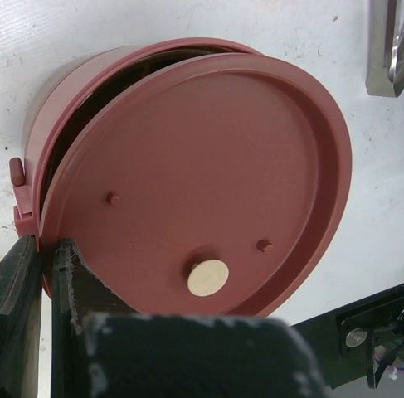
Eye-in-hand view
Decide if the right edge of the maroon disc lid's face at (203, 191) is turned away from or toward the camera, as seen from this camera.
away from the camera
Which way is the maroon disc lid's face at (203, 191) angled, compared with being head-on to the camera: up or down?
down
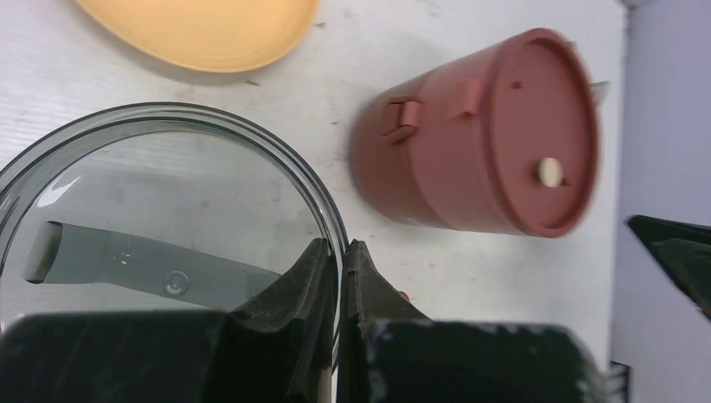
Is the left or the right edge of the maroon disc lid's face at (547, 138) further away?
the right edge
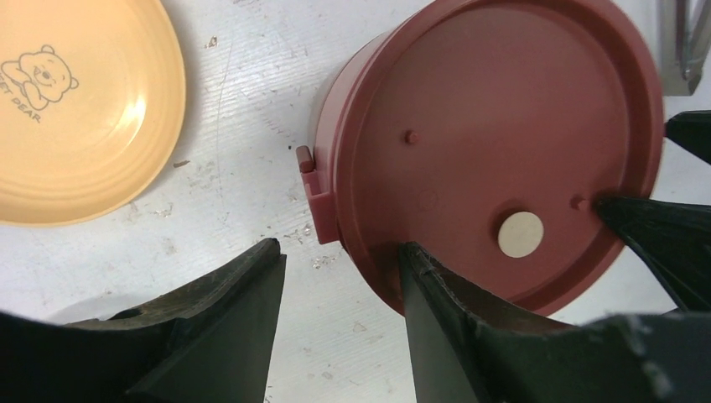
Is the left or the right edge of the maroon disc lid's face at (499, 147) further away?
the right edge
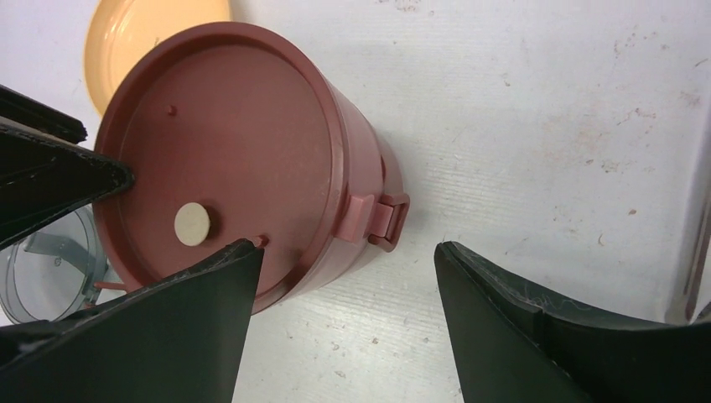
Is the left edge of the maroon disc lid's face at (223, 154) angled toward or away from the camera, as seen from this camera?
away from the camera
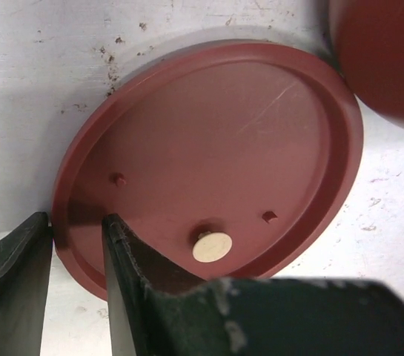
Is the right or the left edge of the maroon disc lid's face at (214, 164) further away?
the right edge
